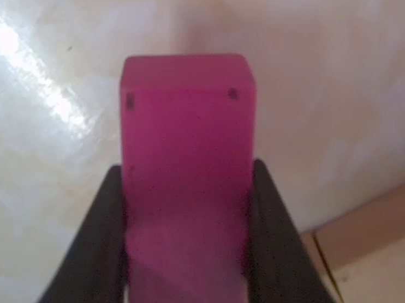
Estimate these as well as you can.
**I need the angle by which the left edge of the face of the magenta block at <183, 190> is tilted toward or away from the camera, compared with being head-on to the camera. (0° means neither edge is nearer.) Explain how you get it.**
Normal (right, down, forward): (0.11, 0.54, -0.83)
Result: Toward by 5°.

